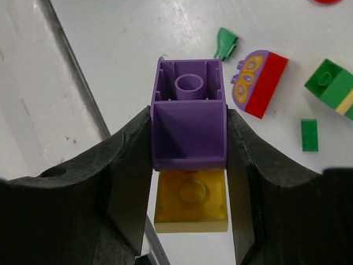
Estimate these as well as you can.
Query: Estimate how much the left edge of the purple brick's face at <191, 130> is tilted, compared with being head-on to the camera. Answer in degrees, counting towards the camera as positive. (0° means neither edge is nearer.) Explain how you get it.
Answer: Normal (right, down, forward): (-0.09, 0.31, -0.95)
Result: -3
